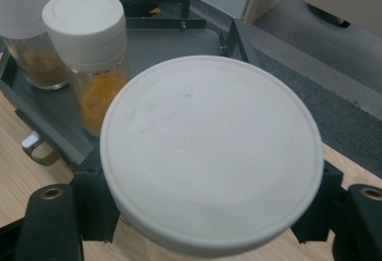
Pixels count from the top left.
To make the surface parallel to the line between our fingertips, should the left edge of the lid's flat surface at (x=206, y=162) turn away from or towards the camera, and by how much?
0 deg
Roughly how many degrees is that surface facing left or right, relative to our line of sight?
Right by 7 deg
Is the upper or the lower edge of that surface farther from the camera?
The upper edge
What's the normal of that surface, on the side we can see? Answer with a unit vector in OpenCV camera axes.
x=0.06, y=-0.50, z=-0.87
